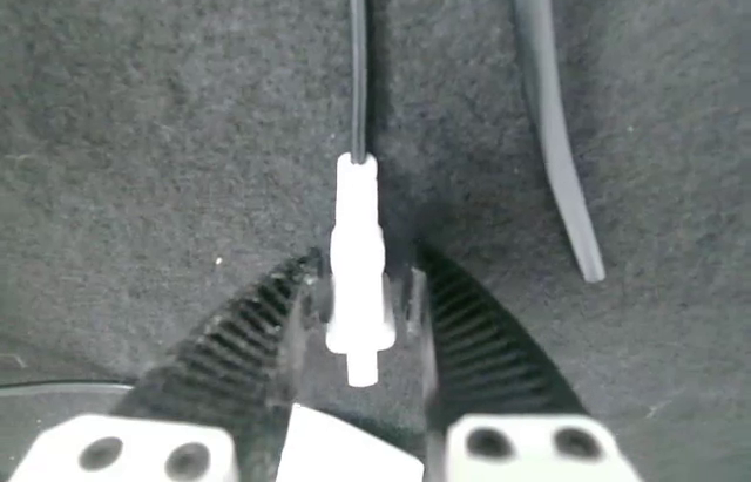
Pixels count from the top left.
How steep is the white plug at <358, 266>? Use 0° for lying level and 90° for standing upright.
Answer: 24 deg
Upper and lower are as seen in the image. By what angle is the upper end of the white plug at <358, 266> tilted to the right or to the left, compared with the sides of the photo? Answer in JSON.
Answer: {"direction": "left", "degrees": 2}
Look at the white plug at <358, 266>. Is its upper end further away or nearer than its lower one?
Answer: nearer
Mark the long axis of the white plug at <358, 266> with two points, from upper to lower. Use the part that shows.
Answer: <355, 153> and <361, 386>
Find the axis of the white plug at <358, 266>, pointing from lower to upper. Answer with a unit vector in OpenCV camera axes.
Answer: x=-0.02, y=-0.95, z=-0.31
